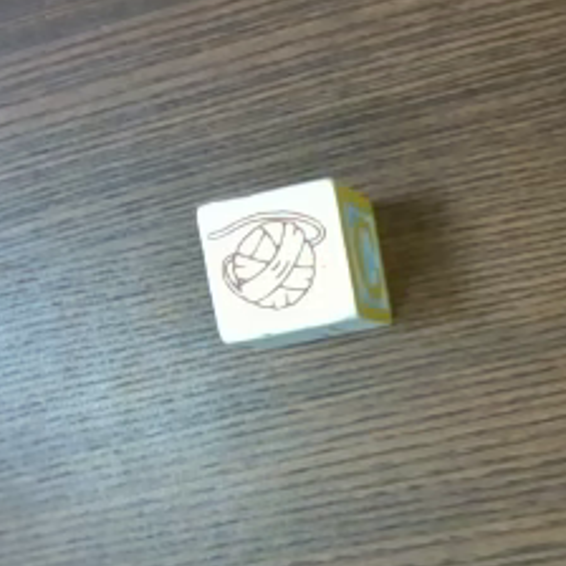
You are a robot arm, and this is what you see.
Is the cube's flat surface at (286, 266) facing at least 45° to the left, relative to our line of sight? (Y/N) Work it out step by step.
Normal (right, down, forward): [-0.38, -0.05, -0.92]
Result: N
